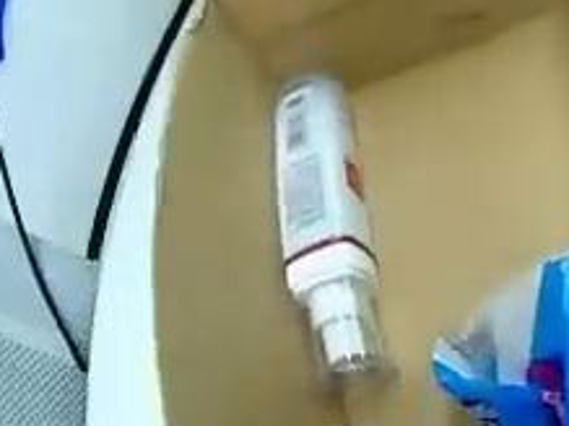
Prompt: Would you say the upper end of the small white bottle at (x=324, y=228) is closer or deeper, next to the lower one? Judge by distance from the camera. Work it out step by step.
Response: Ends: upper (x=305, y=77); lower (x=360, y=376)
Axis, lower to upper (right, down, forward): (-0.14, -0.87, 0.47)
Result: Deeper.

